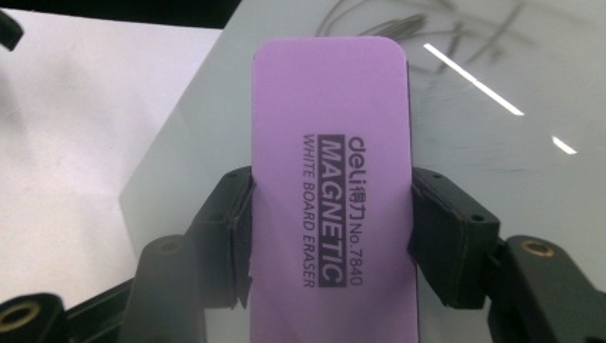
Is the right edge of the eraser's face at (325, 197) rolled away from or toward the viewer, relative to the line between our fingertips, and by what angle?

Toward the viewer by 7°.

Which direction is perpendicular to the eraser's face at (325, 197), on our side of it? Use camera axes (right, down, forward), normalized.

[-0.11, -0.07, -0.99]

